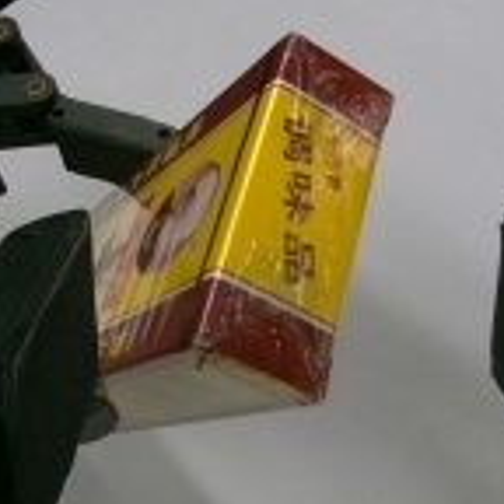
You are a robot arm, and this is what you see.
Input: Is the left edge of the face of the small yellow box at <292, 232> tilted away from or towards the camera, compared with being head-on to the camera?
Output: Towards the camera.
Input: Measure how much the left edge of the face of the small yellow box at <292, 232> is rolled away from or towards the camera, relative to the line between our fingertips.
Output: 26 degrees towards the camera.
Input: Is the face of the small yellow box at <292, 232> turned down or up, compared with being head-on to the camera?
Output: Up.
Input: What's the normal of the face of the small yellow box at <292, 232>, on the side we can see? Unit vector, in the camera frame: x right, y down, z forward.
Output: x=0.46, y=-0.30, z=-0.83
